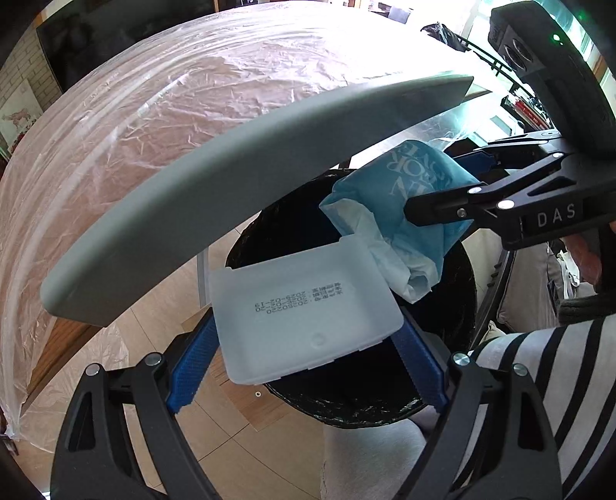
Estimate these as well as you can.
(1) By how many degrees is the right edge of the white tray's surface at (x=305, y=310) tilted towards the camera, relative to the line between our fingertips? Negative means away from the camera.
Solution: -3
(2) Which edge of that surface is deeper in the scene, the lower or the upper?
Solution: The upper edge
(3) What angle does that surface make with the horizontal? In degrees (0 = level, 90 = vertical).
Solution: 9 degrees
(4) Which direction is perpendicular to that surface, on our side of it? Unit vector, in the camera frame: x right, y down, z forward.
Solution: x=0.08, y=-0.53, z=-0.84
